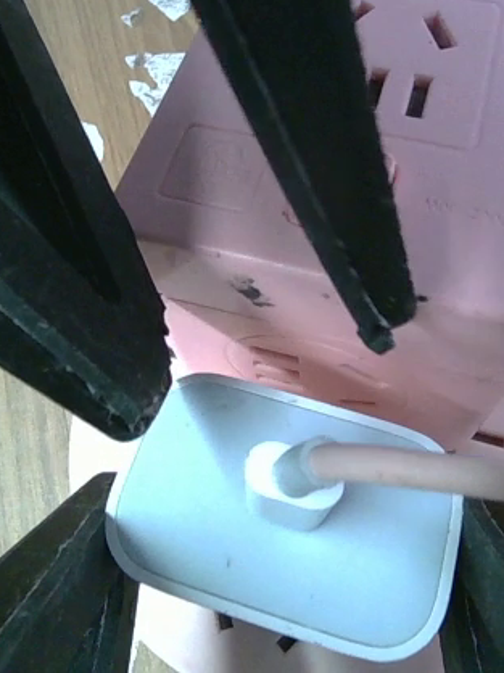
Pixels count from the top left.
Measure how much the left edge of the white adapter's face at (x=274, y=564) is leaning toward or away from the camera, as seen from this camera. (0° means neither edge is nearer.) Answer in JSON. {"direction": "away", "degrees": 2}
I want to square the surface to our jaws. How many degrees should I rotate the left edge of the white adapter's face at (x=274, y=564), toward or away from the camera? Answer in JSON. {"turn": "toward", "degrees": 1}
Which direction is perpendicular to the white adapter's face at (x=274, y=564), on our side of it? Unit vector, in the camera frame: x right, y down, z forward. x=-0.06, y=-0.42, z=-0.90
